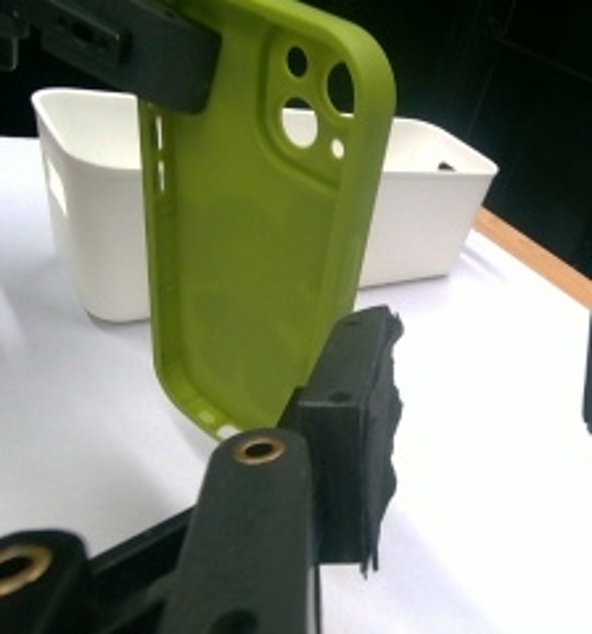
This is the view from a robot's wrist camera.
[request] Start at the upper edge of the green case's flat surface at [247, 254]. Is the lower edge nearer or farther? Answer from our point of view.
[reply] farther
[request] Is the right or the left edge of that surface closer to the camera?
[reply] right
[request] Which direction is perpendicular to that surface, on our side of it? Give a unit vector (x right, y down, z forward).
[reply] [-0.65, 0.39, -0.65]
